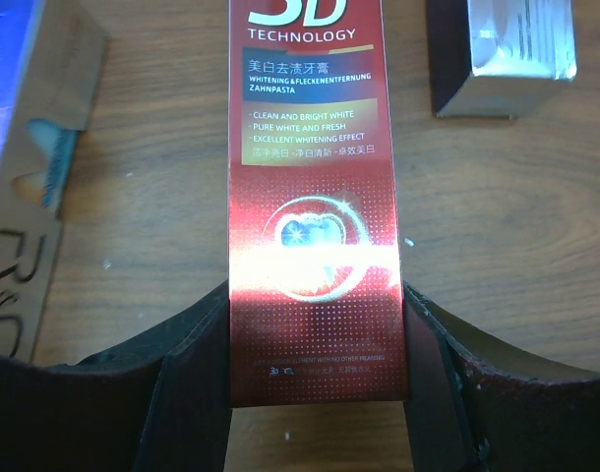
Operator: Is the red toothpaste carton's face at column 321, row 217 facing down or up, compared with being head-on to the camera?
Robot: Up.
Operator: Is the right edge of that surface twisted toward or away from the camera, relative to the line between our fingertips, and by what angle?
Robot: 2 degrees away.
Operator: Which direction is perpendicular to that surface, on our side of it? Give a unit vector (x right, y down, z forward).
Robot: [-0.03, -0.18, -0.98]
